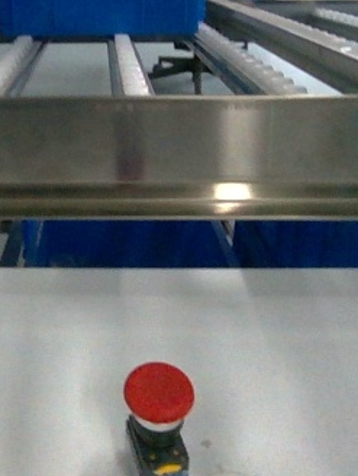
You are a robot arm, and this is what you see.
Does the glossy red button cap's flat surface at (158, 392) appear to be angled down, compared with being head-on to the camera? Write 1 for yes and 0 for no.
0
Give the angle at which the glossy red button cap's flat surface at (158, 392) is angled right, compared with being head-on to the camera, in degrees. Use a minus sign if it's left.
7
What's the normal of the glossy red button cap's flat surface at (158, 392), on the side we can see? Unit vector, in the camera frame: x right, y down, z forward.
(0.11, -0.72, -0.68)
